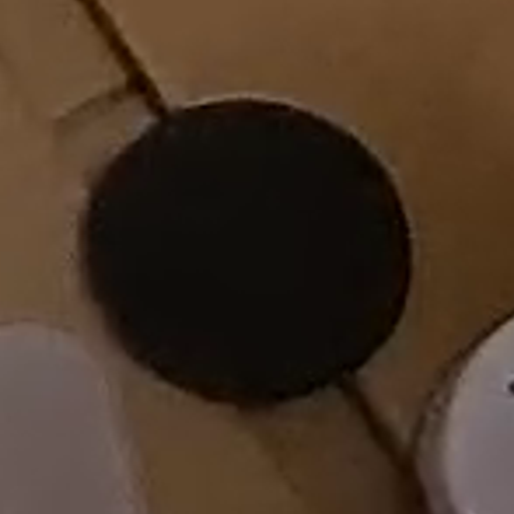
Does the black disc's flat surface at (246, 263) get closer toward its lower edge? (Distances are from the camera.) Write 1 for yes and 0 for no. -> 1
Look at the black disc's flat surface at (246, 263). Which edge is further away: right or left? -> the right edge
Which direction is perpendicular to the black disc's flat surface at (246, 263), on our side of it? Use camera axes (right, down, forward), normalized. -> (0.24, -0.20, -0.95)
